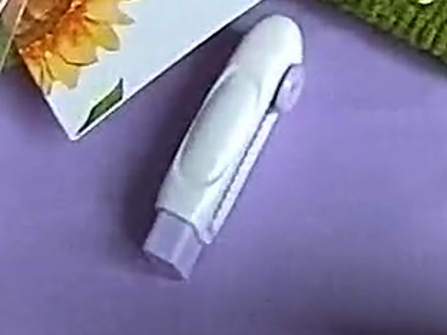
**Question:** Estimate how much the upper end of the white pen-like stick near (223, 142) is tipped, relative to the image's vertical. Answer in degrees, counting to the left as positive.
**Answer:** -27

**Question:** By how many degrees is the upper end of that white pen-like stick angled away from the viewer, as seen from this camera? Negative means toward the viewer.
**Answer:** 15

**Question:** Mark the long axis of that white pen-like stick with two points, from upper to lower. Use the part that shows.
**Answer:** (290, 18) and (162, 269)

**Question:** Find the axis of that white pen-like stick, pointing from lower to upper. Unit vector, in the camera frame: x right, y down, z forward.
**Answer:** x=0.47, y=-0.86, z=0.22

